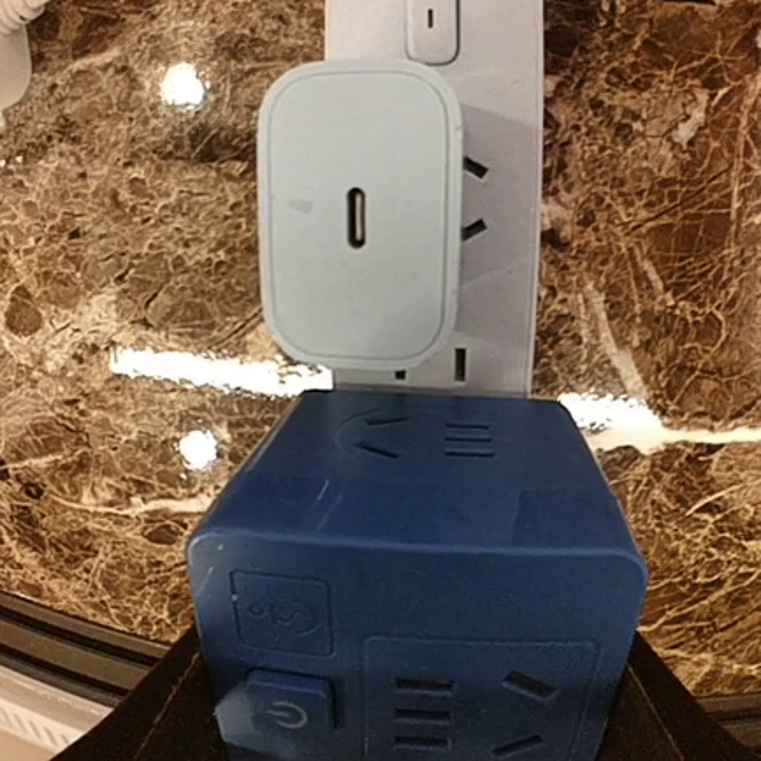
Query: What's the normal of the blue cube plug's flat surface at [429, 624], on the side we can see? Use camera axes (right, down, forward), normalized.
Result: (-0.12, 0.26, -0.96)
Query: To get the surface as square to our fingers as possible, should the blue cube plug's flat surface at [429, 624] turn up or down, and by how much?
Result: Turn it down by 14 degrees.
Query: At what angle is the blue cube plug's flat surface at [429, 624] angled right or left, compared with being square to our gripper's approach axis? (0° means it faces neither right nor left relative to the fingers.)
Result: Left by 4 degrees.
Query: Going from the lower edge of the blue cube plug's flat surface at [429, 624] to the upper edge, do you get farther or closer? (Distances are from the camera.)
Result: Closer.
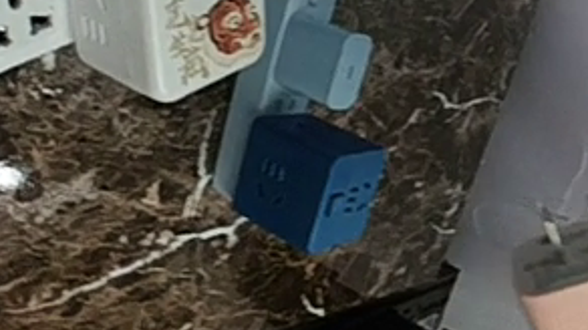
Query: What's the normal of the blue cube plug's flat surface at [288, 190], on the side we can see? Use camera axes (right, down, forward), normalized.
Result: (-0.64, 0.05, -0.77)
